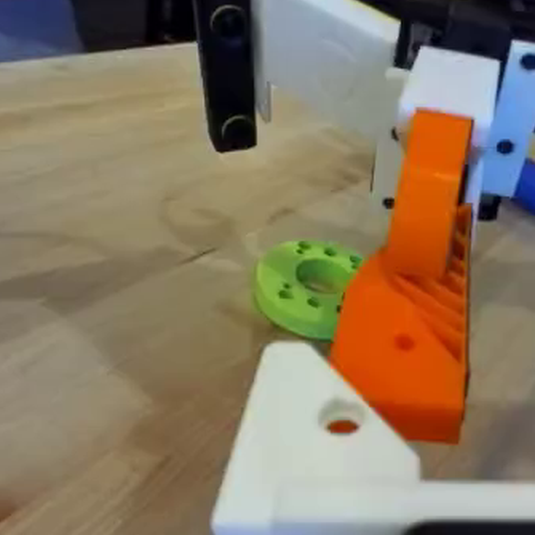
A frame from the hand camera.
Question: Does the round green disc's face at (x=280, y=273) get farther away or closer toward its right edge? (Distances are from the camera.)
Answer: farther away

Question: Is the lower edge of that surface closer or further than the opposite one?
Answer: closer

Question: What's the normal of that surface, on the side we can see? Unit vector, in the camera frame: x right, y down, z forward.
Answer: (0.12, -0.76, -0.64)

